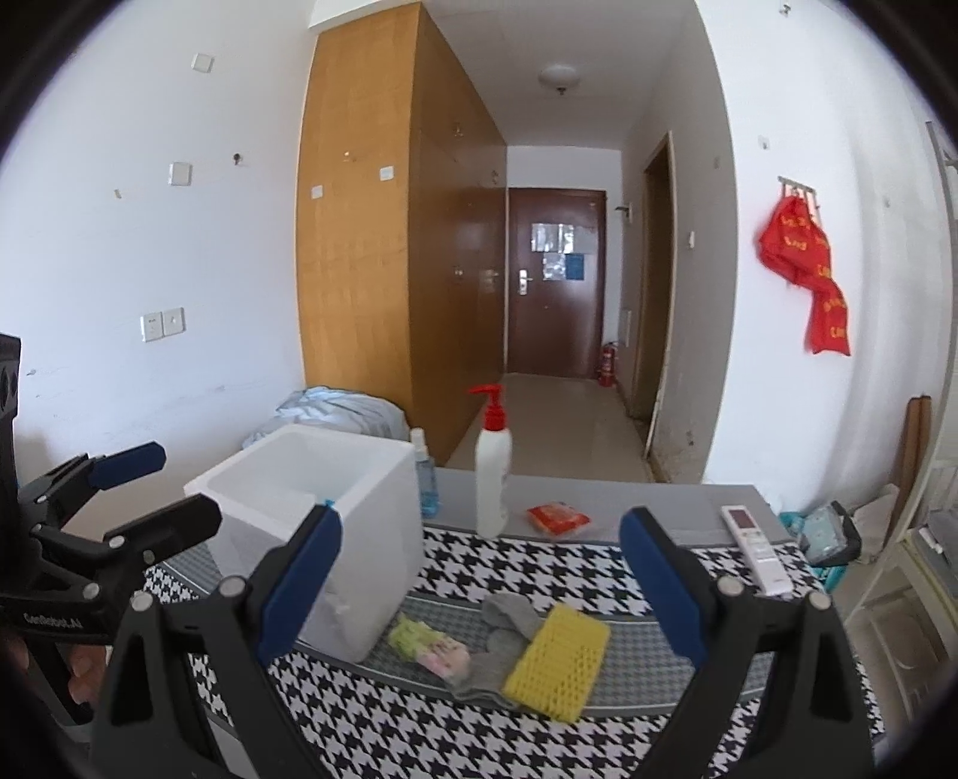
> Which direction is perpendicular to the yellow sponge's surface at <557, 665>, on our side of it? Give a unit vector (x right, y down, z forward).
[0.21, -0.87, -0.45]
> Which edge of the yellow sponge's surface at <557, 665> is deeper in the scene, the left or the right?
right
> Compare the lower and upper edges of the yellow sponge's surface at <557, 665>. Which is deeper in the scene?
upper
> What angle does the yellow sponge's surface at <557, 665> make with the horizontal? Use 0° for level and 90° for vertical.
16°
